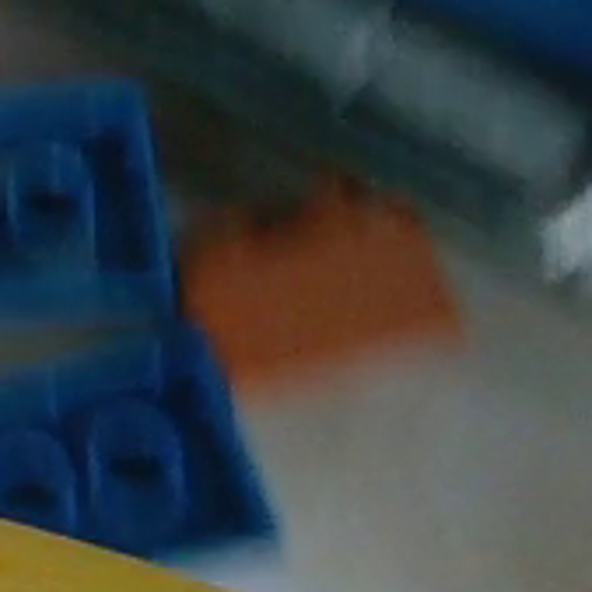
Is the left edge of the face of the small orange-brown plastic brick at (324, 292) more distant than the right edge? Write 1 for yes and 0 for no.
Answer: 0
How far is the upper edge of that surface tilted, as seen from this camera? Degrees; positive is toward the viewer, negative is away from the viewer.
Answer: -7
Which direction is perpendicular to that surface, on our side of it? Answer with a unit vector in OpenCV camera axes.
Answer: x=0.33, y=-0.11, z=-0.94
